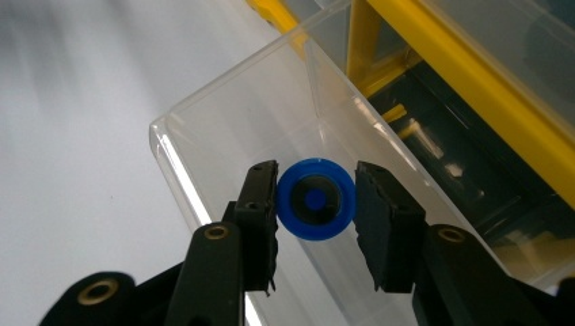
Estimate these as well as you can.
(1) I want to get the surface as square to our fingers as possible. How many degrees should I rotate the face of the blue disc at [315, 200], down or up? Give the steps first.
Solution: Normal (right, down, forward): [-0.02, -0.23, -0.97]
Fingers: [-0.01, -0.31, 0.95]
Result: turn it 31 degrees down
